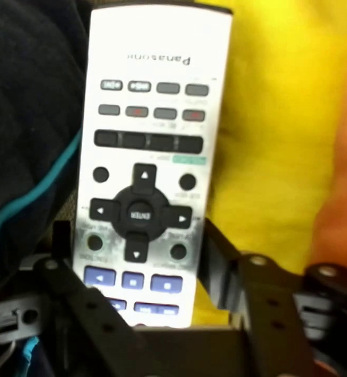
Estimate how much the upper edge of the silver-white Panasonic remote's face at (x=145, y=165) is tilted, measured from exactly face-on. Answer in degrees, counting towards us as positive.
7
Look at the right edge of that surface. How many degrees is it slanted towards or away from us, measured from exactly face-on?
1° away from us
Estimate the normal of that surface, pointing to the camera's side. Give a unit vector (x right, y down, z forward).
[0.08, 0.18, -0.98]
